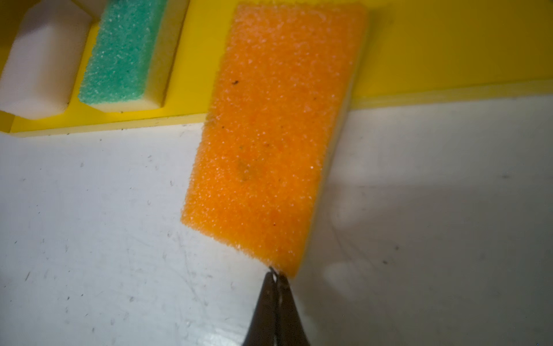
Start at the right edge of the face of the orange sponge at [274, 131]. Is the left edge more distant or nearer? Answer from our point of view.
More distant

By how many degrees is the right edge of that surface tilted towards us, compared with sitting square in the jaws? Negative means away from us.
16

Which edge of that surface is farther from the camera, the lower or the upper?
Upper

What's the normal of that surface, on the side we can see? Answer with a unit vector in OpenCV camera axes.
[-0.26, -0.08, -0.96]

